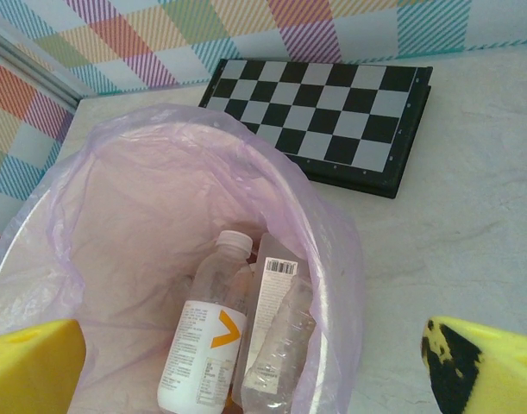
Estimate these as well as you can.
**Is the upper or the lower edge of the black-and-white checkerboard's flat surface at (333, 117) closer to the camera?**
The lower edge

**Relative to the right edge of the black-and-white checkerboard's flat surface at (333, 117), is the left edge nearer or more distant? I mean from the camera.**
More distant

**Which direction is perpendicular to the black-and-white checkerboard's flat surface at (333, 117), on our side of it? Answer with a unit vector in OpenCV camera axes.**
x=-0.37, y=-0.33, z=-0.87

